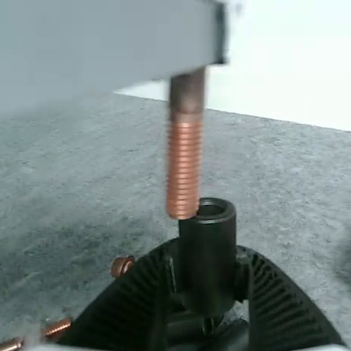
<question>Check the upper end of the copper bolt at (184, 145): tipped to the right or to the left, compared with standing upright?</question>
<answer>Right</answer>
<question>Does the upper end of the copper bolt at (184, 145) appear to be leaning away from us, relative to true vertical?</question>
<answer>Yes</answer>
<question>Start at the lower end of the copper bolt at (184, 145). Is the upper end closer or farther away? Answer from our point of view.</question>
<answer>Closer</answer>
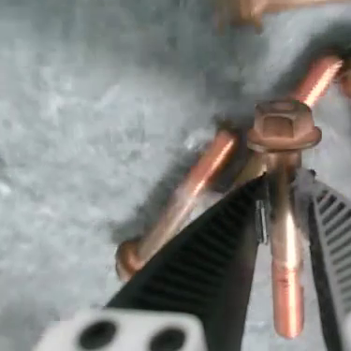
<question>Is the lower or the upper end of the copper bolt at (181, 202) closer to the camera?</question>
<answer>Upper</answer>
